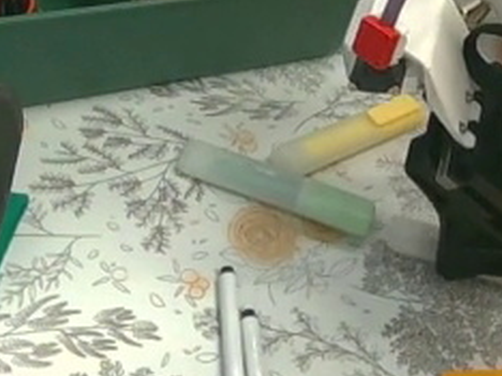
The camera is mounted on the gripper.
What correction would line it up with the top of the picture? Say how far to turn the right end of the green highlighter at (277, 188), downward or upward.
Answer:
Turn it 20 degrees up
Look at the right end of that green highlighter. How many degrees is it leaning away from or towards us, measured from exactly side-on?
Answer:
2 degrees towards
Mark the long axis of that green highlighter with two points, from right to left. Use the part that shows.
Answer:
(375, 223) and (180, 153)
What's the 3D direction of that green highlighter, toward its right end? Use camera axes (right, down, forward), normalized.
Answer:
x=0.94, y=0.33, z=-0.06
